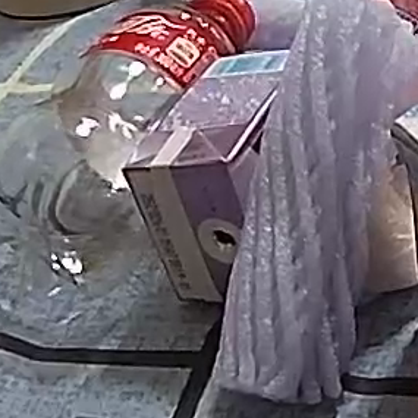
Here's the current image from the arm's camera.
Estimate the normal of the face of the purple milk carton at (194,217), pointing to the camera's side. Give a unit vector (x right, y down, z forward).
[-0.41, 0.54, -0.73]
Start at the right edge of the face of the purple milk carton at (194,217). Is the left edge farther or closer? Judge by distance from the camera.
farther
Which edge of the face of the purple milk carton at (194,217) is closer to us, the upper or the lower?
the upper edge
